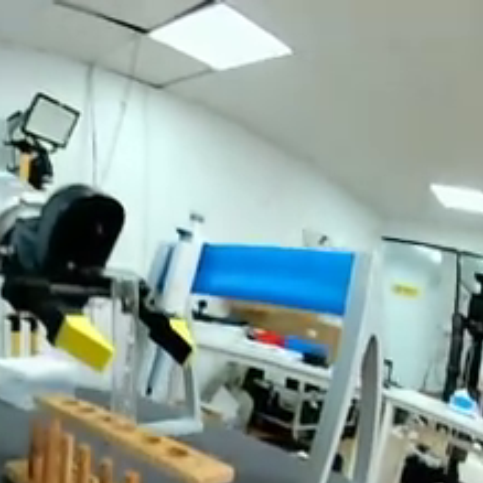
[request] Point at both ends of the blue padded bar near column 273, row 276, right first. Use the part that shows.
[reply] column 352, row 291 and column 192, row 266
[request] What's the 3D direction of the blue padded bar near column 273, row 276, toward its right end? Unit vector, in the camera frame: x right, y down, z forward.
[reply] x=0.78, y=0.01, z=-0.63
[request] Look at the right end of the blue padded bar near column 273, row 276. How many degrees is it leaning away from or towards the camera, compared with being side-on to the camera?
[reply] Towards the camera by 37 degrees
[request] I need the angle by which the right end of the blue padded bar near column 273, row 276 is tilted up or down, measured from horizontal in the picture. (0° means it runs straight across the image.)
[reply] Down by 9 degrees
